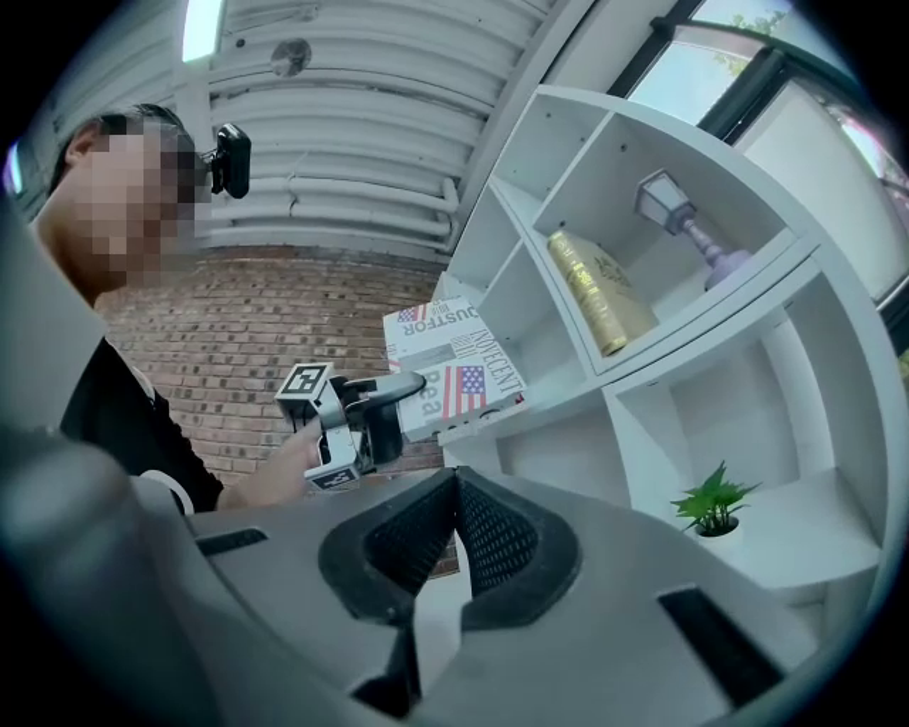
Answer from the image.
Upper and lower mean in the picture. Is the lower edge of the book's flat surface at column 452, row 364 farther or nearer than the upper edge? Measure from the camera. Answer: nearer
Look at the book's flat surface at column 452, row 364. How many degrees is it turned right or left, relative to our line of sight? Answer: 7° left
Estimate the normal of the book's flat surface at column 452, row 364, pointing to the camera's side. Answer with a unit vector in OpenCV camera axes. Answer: (-0.09, -0.58, -0.81)
